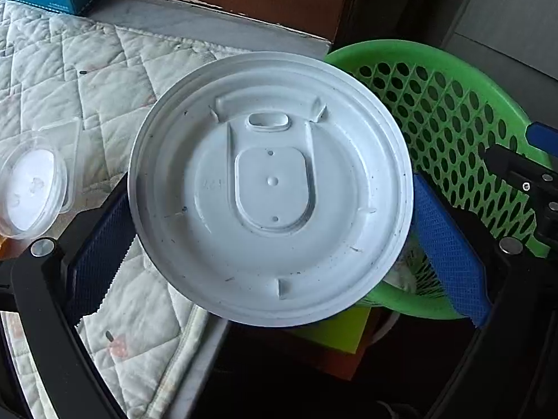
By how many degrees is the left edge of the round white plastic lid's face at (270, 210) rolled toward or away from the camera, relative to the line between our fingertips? away by 1 degree
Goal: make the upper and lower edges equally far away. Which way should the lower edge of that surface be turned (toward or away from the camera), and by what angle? turn it away from the camera by 11 degrees
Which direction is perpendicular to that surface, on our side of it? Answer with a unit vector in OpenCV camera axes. [0.01, -0.19, -0.98]
